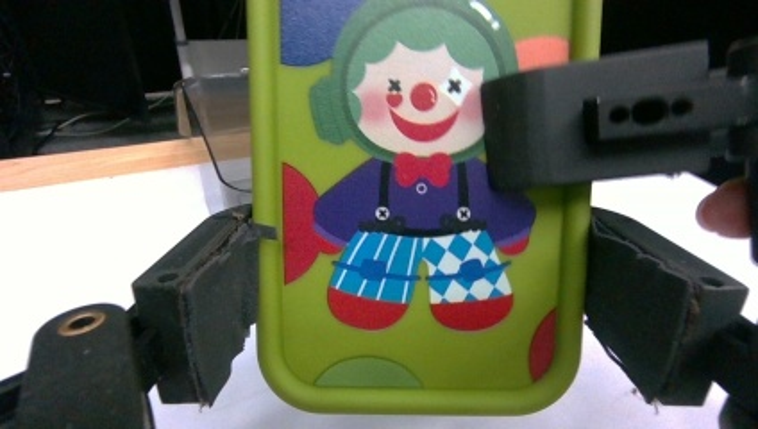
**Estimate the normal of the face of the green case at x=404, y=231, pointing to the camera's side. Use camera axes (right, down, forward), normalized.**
(-0.07, 0.16, -0.99)

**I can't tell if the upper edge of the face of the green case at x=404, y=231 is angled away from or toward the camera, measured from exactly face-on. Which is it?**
Toward

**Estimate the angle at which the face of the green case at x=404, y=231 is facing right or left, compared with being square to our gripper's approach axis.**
4° left

